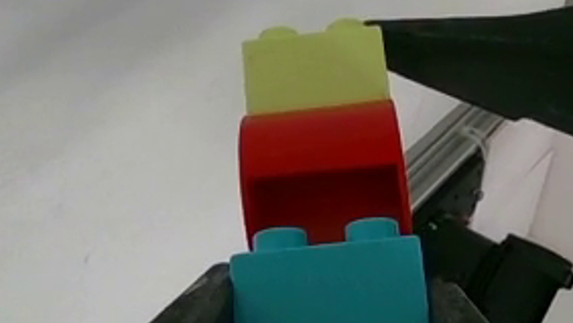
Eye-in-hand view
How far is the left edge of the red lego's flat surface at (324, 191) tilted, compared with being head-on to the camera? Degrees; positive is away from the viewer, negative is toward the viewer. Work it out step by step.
Normal (right, down, forward): (-0.08, -0.14, -0.99)
Result: 2
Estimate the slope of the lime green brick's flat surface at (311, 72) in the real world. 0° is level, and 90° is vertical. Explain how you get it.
Normal (right, down, forward): (-0.12, -0.47, -0.88)
Up: (0.77, 0.40, -0.49)
Result: 81 deg
